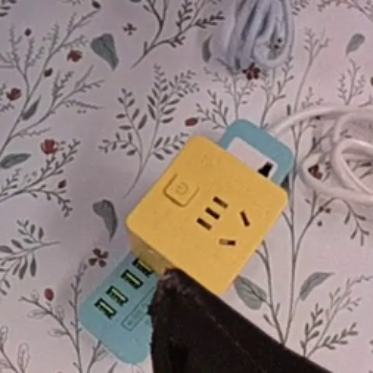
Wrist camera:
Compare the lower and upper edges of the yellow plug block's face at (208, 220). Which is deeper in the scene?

upper

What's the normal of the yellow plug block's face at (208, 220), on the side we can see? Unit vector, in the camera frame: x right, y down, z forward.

[0.03, -0.33, -0.94]

